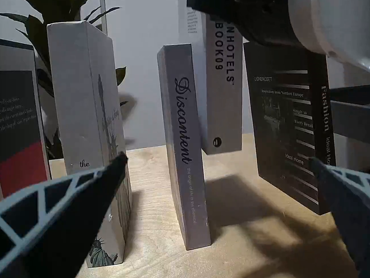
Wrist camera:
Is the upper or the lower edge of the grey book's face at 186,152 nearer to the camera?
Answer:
Upper
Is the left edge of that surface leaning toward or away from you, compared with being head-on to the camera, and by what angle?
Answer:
Toward by 6 degrees
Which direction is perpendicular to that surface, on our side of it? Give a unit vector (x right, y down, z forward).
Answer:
x=0.09, y=0.24, z=-0.97
